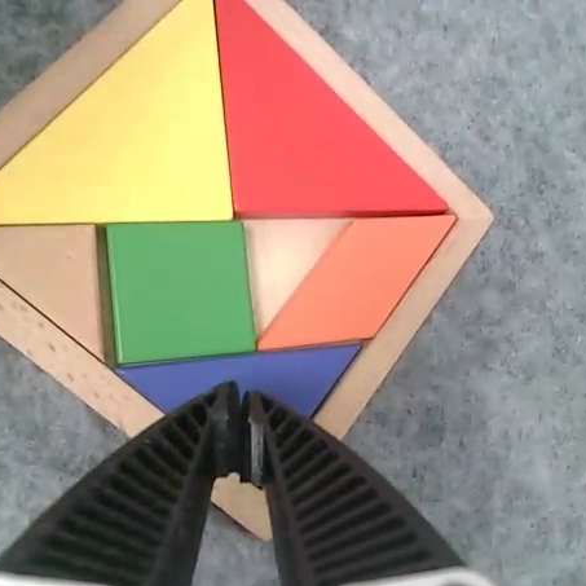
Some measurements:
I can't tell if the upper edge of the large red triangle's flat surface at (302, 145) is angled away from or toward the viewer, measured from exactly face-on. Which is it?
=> Away
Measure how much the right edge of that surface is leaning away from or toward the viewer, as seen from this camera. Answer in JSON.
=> {"direction": "away", "degrees": 21}
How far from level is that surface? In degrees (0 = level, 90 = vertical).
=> 1°
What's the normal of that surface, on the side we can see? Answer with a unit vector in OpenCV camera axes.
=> x=0.32, y=-0.15, z=-0.94
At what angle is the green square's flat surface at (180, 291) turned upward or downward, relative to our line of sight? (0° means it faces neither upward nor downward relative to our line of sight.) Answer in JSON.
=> {"direction": "up", "degrees": 9}
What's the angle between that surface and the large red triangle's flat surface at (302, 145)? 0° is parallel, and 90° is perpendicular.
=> 1°
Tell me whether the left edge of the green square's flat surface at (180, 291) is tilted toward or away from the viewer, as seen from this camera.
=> Toward
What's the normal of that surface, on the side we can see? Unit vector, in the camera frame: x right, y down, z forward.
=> x=0.34, y=-0.15, z=-0.93
